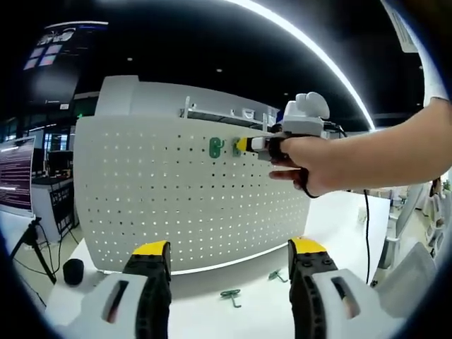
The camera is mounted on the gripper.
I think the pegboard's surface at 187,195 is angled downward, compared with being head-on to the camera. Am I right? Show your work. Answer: Normal (right, down, forward): [0.43, 0.08, -0.90]
Result: Yes.
